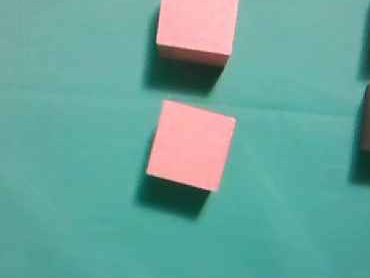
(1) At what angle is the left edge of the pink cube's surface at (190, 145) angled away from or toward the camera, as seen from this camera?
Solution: Away by 1 degree.
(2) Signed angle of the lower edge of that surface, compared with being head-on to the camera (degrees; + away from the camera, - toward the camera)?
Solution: -1
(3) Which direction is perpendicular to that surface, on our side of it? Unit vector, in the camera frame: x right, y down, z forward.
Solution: (-0.03, -0.03, -1.00)
